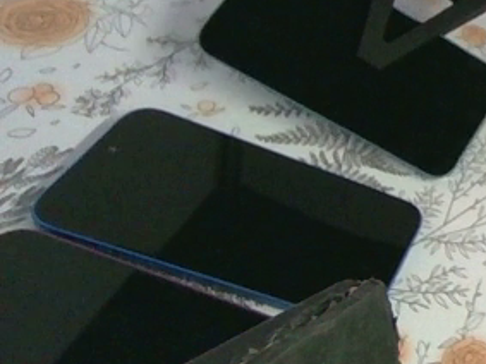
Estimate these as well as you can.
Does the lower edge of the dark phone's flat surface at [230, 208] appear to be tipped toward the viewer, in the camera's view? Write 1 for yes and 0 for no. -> 1
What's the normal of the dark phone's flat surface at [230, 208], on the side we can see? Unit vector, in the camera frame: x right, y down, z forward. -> (0.02, -0.55, -0.83)
